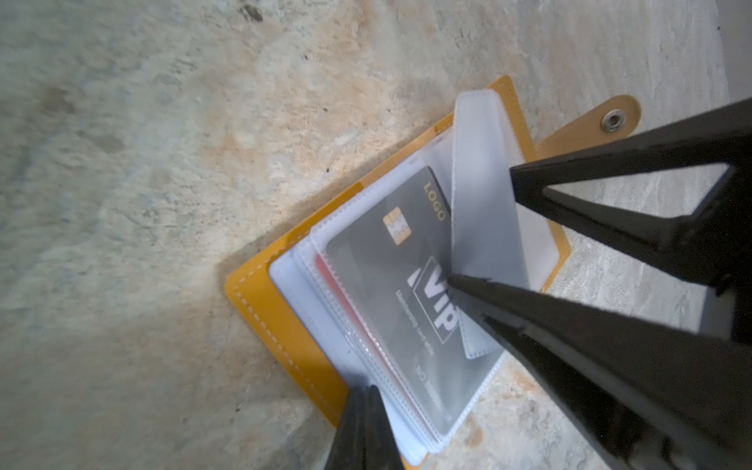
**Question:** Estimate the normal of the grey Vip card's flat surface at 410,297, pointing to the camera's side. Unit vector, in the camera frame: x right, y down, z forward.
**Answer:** x=0.49, y=-0.09, z=-0.87

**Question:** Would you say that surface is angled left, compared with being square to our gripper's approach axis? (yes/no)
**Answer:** No.

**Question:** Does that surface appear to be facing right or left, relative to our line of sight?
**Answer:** Right.

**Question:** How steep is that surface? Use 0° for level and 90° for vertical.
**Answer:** 1°.

